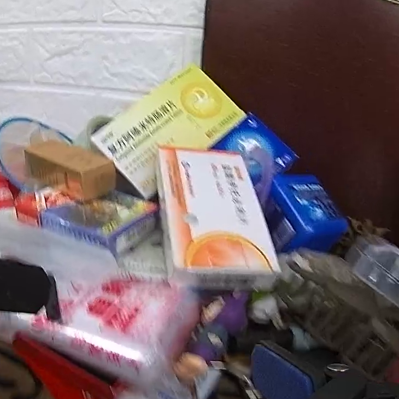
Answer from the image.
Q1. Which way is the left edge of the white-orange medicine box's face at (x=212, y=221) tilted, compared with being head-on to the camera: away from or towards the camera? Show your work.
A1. Normal (right, down, forward): [0.21, -0.72, -0.66]
Result: Towards

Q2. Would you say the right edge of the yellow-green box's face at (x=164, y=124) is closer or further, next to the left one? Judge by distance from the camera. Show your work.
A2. Normal (right, down, forward): [0.27, -0.26, -0.93]
Result: Further

